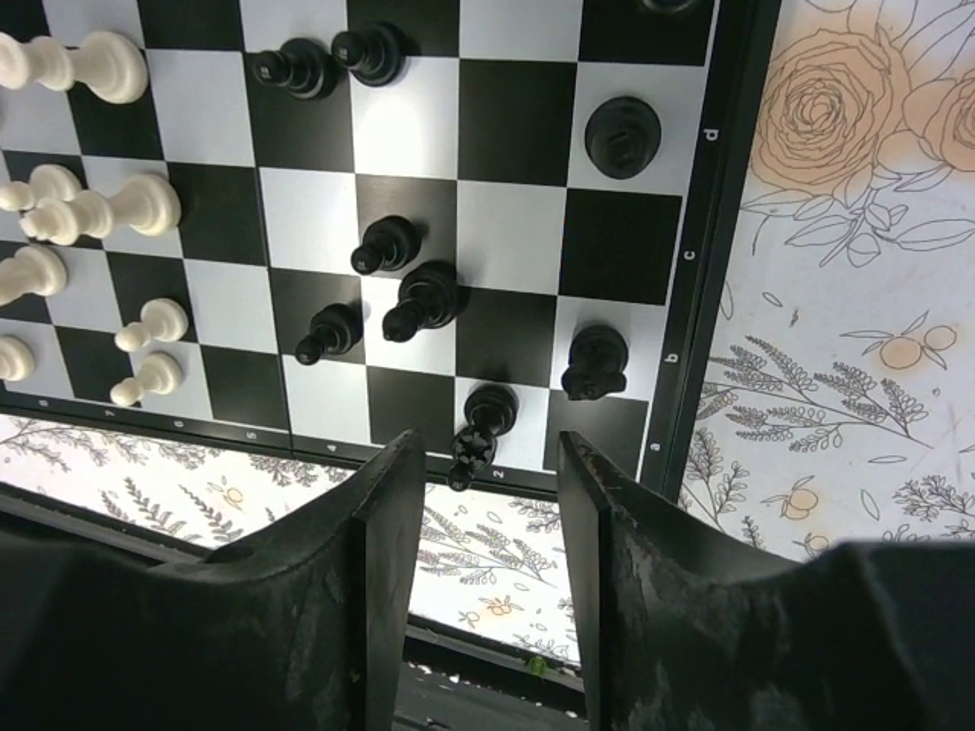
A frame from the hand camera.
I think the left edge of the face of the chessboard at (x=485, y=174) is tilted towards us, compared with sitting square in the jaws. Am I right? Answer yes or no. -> No.
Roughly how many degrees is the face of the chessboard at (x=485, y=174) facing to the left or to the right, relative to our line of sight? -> Left by 13°.
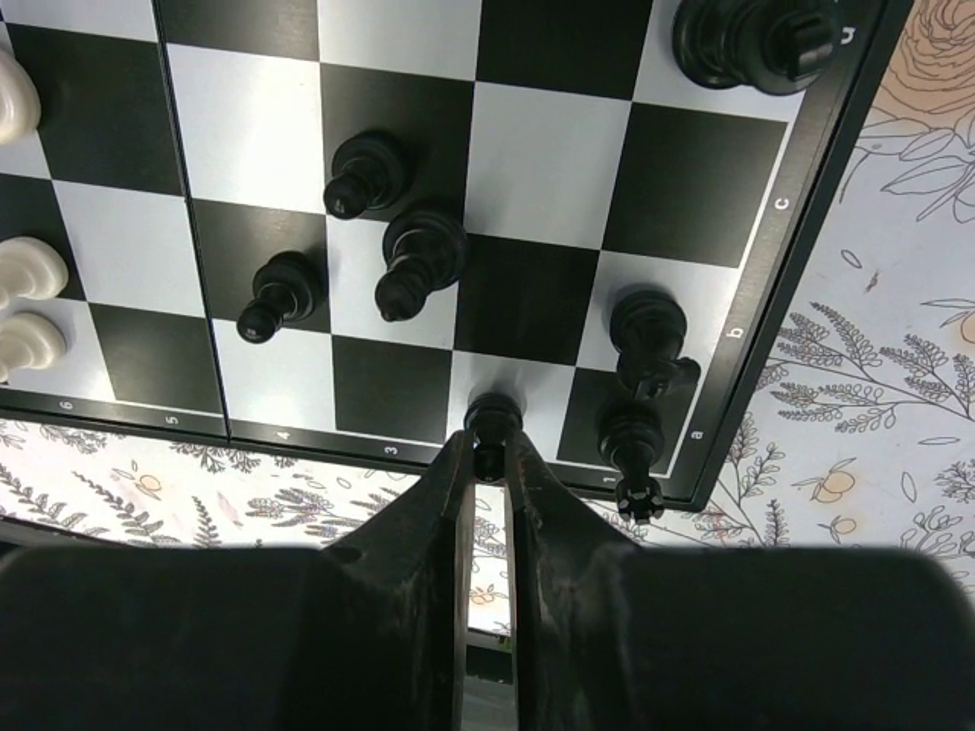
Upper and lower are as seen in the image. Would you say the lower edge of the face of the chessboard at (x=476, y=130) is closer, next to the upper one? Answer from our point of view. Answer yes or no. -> No.
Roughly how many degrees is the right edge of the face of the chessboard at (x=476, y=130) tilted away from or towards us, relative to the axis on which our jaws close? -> Towards by 5°.
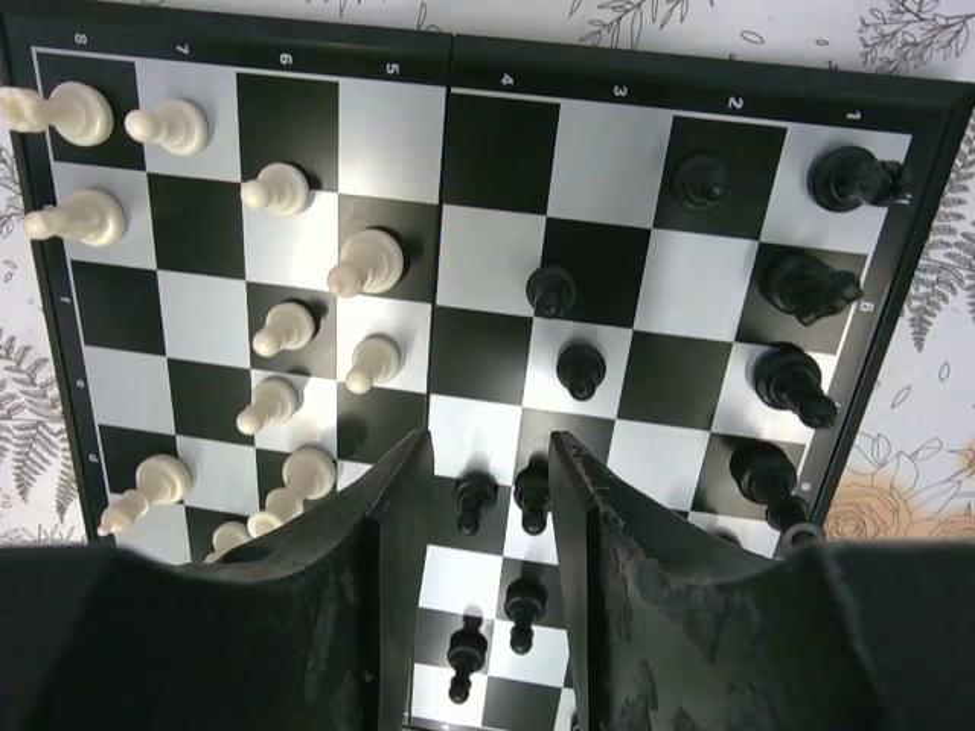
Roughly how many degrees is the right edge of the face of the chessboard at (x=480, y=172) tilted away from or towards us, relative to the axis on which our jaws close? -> Towards by 6°.
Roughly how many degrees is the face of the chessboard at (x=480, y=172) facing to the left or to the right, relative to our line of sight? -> Left by 8°.
